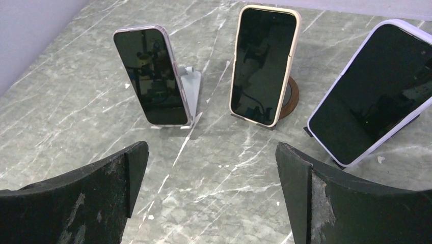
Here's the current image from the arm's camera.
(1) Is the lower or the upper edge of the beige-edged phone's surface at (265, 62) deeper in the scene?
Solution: lower
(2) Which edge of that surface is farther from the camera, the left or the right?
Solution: left
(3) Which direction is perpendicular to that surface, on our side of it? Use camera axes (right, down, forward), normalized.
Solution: x=-0.56, y=0.40, z=-0.72
